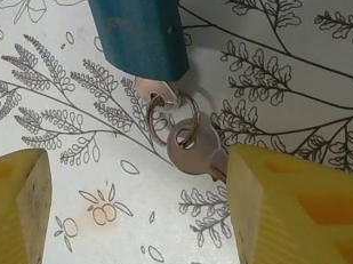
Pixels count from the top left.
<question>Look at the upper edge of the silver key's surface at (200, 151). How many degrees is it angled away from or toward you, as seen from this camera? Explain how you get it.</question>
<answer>Normal (right, down, forward): x=-0.46, y=0.14, z=-0.88
Result: Toward by 11°.</answer>
